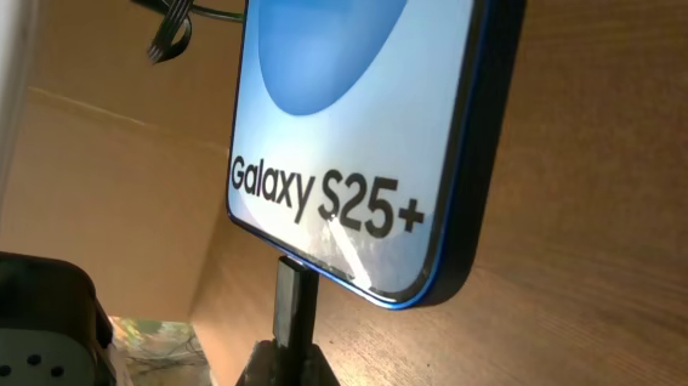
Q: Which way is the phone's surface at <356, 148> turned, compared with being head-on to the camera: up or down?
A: up
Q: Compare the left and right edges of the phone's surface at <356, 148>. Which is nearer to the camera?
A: right
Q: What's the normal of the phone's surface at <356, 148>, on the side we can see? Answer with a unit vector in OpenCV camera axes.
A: (-0.73, -0.11, -0.68)
